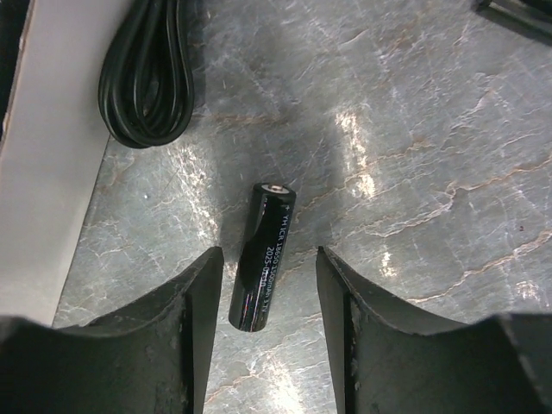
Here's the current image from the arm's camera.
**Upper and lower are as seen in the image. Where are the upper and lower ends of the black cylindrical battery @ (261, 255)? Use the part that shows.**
(277, 184) and (245, 331)

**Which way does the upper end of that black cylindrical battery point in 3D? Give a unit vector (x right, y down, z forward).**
[0.21, -0.94, -0.28]

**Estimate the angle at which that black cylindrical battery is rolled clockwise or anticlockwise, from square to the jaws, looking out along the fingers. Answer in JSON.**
{"direction": "clockwise", "degrees": 14}

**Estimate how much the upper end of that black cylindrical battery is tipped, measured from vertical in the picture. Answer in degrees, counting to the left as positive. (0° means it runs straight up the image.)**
-12

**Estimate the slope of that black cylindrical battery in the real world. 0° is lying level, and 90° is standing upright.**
2°

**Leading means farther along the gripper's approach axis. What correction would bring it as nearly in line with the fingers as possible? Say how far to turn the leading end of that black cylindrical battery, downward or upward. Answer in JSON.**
{"turn": "down", "degrees": 57}

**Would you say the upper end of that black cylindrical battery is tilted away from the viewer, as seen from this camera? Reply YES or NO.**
NO

